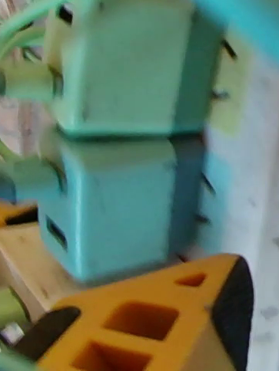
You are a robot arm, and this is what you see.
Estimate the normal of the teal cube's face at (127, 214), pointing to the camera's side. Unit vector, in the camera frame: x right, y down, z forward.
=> (0.53, 0.44, -0.73)
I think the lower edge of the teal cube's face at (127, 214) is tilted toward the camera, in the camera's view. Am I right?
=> No
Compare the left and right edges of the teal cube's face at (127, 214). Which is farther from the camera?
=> Right
